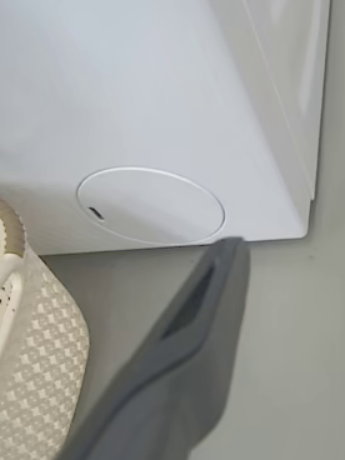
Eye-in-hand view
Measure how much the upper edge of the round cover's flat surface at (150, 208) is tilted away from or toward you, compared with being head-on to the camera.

59° toward

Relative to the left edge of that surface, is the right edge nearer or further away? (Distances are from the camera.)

Nearer

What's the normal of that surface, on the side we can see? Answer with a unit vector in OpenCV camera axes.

x=-0.17, y=0.86, z=-0.49

